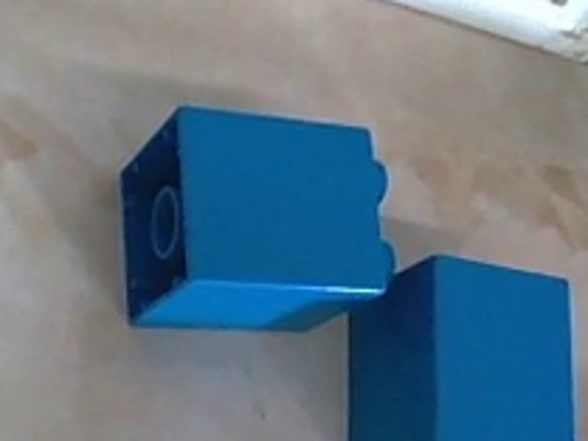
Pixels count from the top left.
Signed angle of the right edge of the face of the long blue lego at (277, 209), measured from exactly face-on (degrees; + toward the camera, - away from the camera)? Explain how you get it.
Normal (right, down, forward): x=0.44, y=-0.32, z=-0.84
Result: -27
